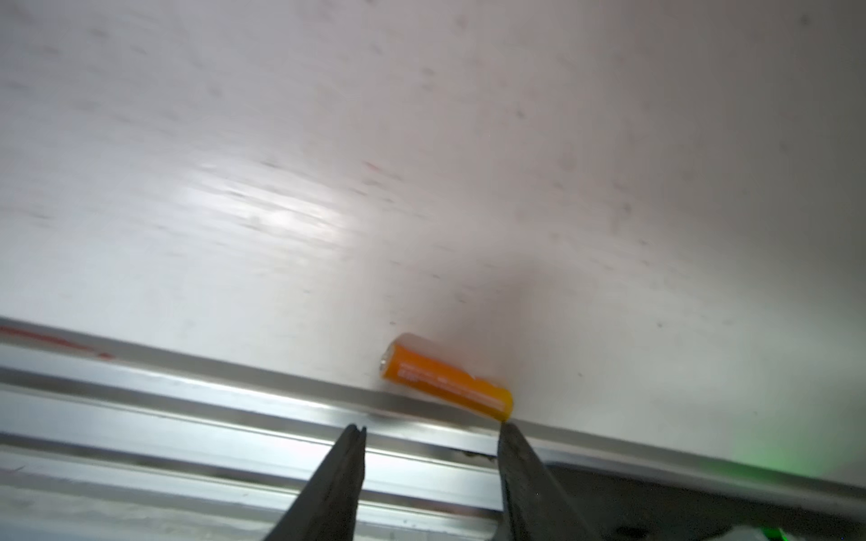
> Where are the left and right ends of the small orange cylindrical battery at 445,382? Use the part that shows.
382,357 and 512,410
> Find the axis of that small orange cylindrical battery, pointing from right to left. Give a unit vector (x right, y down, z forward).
[-0.88, -0.41, -0.24]
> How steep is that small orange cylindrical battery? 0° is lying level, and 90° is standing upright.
1°
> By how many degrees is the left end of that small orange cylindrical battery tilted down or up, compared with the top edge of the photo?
Up by 22°
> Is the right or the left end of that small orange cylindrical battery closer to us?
The left end
